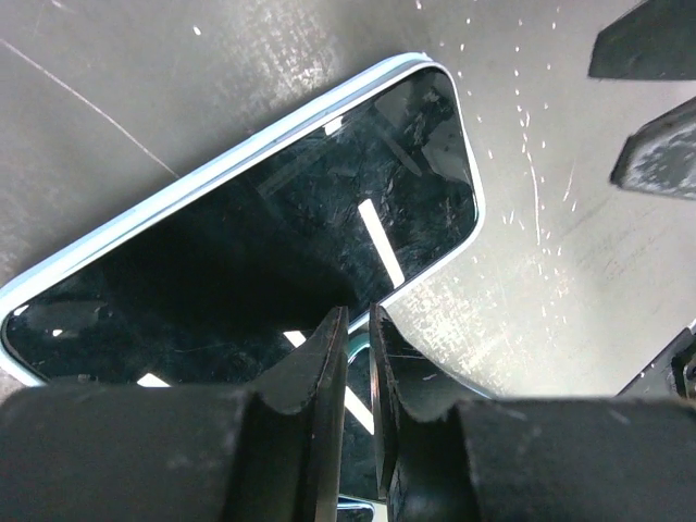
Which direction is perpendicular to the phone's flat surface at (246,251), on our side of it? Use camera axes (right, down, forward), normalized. [0.44, 0.34, -0.83]
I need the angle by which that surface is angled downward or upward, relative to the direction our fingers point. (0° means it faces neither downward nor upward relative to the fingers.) 27° upward
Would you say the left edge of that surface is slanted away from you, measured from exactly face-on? no
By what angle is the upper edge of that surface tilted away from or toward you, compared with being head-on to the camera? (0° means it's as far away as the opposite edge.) 19° toward me
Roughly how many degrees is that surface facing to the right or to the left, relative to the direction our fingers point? 31° to the right
